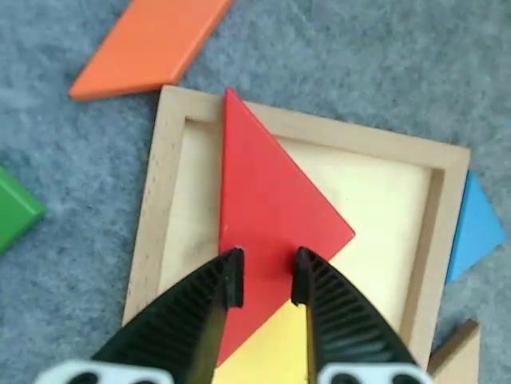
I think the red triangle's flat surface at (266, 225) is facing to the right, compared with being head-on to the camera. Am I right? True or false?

true

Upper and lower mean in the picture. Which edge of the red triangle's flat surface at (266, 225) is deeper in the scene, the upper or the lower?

lower

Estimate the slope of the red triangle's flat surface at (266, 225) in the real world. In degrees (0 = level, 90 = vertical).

6°

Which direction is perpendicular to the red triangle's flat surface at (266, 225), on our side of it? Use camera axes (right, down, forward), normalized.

[0.23, 0.10, -0.97]

